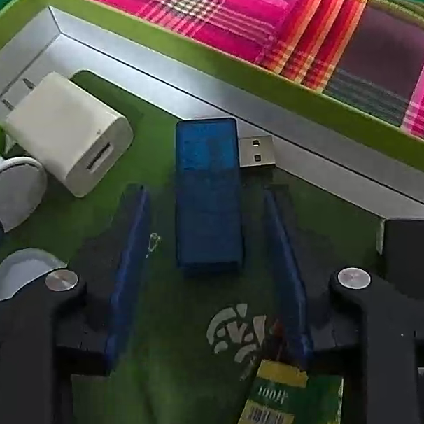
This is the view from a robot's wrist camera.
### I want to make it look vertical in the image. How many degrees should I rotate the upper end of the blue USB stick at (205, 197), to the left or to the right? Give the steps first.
Ends: upper (202, 119); lower (209, 274)
Result: turn it right by 3°

